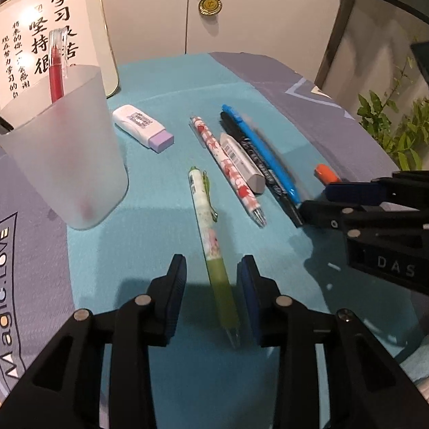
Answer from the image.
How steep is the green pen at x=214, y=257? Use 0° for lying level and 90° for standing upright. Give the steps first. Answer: Ends: upper x=193, y=167; lower x=235, y=347
Axis, lower to upper (right, down, forward): (-0.22, -0.85, 0.48)
Up: (0.08, -0.50, -0.86)
Result: 0°
